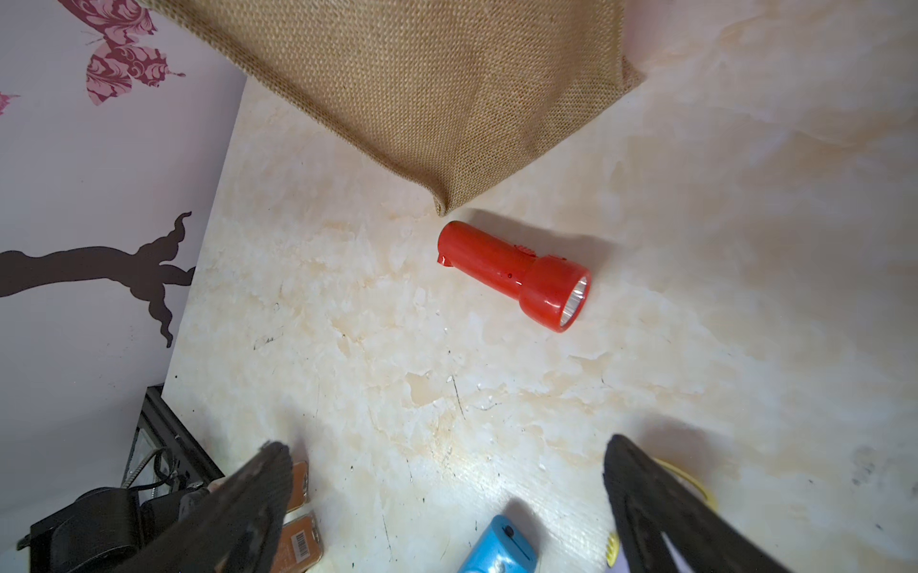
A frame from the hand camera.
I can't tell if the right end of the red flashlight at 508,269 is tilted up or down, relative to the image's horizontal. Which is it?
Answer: Down
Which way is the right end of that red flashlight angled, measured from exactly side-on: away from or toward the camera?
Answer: Toward
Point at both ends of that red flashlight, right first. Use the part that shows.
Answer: 581,308 and 440,233
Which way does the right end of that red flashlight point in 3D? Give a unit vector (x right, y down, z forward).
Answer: (0.69, 0.42, -0.59)
